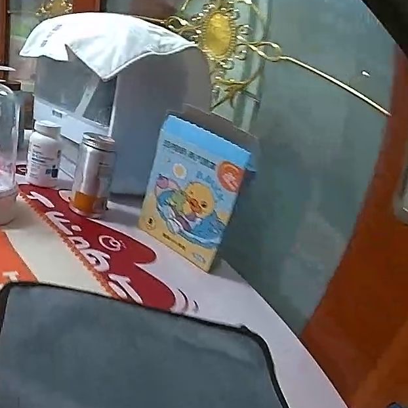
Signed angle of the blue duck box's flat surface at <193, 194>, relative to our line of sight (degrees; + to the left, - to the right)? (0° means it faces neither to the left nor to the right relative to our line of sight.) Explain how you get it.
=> Normal (right, down, forward): x=-0.33, y=0.13, z=-0.94
Result: 21
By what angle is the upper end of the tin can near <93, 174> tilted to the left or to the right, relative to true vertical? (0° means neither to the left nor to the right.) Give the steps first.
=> Ends: upper <100, 134>; lower <85, 214>
Axis, lower to upper (right, down, forward): x=0.36, y=-0.90, z=-0.23
Up: x=0.37, y=-0.89, z=-0.26
Result: 0°
